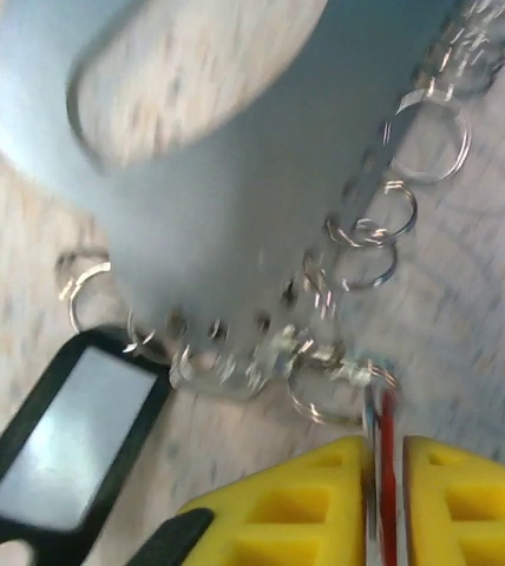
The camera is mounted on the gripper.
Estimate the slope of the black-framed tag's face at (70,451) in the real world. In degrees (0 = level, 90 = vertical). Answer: 5 deg
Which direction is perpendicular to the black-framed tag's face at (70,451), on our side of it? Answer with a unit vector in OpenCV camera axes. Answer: (0.24, -0.13, -0.96)
